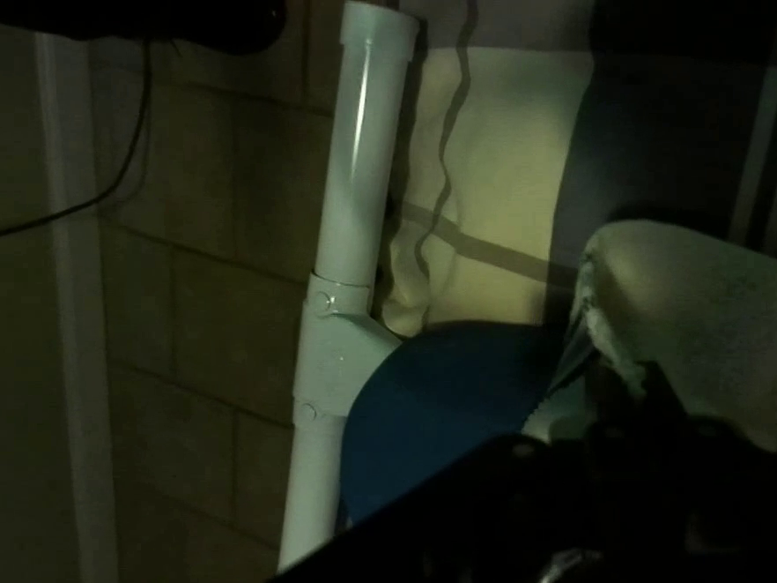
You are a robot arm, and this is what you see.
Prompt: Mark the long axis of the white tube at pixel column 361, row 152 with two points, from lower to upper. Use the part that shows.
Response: column 346, row 284 and column 378, row 7

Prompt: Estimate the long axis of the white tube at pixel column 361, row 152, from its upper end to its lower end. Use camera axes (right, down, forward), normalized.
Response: [-0.13, 0.94, 0.30]

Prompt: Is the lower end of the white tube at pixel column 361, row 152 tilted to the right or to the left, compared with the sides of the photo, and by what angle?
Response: 7 deg left

